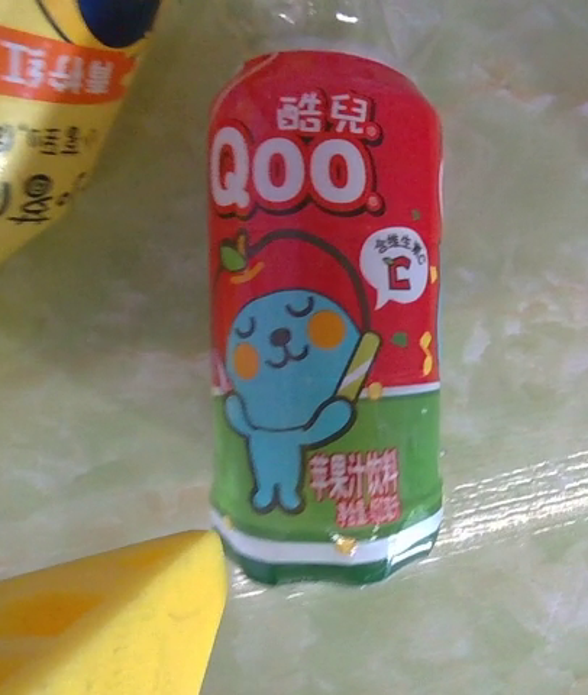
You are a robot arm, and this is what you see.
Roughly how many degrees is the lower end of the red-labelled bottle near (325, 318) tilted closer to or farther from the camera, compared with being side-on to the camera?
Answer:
1° farther
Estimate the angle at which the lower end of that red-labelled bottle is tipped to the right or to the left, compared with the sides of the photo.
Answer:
0°
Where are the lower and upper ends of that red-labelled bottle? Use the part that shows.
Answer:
(325, 585) and (327, 40)
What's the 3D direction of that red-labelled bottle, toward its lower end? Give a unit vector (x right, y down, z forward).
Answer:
x=0.00, y=1.00, z=0.06
